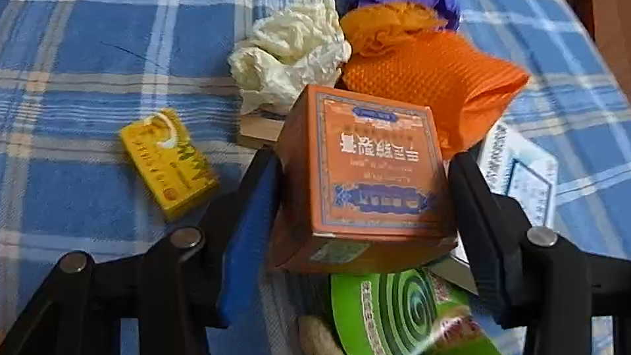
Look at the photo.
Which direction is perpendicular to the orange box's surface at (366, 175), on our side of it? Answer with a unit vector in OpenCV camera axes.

x=0.29, y=-0.32, z=-0.90

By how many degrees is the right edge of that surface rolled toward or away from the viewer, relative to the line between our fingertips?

Away by 23 degrees

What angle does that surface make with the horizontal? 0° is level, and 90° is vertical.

8 degrees

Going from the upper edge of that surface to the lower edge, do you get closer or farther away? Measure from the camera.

Closer

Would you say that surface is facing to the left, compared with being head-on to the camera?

No

